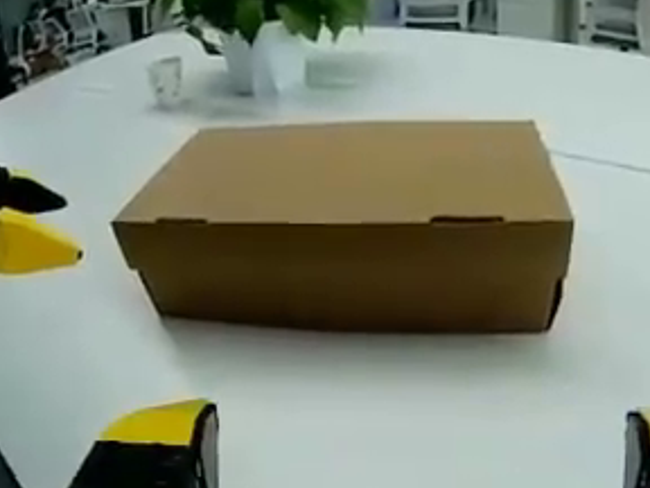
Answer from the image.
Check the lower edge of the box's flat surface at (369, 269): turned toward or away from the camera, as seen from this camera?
away
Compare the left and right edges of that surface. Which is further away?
left
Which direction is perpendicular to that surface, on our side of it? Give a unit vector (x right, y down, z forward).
[-0.21, 0.60, -0.77]
